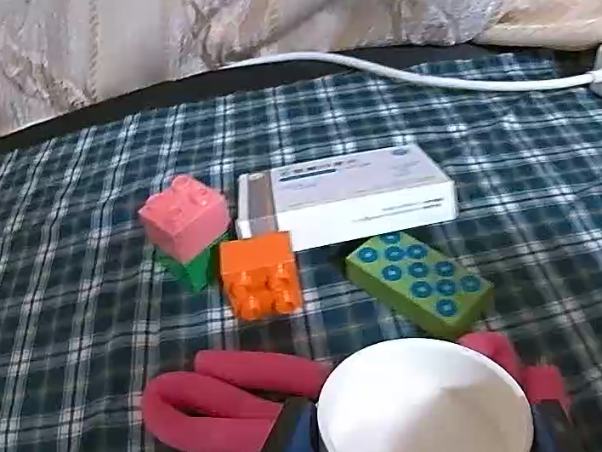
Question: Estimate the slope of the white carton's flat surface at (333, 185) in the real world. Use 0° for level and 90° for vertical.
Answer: 15°

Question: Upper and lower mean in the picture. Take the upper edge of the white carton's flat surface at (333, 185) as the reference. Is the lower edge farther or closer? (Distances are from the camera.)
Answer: Closer

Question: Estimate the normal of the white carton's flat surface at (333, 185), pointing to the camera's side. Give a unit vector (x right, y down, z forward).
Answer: (-0.16, -0.88, -0.44)

